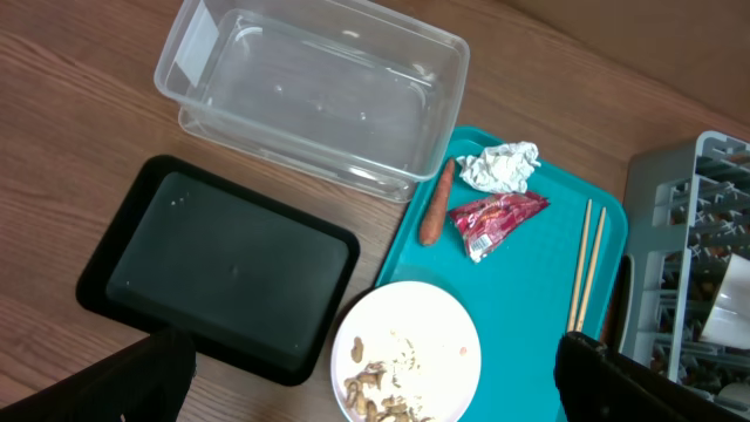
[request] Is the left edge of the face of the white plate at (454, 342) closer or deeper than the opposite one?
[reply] Closer.
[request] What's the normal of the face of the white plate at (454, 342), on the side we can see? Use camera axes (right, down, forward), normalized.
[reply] (0.22, -0.20, -0.95)
